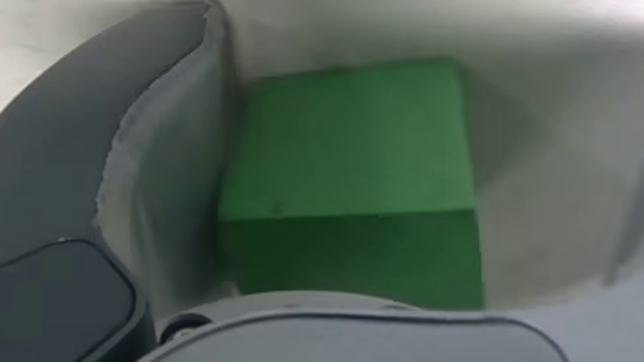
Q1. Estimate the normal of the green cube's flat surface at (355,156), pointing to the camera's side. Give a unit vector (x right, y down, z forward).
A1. x=-0.16, y=-0.71, z=-0.68

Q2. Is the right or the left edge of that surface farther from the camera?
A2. left

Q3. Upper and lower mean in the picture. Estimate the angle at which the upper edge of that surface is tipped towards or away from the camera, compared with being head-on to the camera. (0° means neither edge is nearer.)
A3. away by 48 degrees

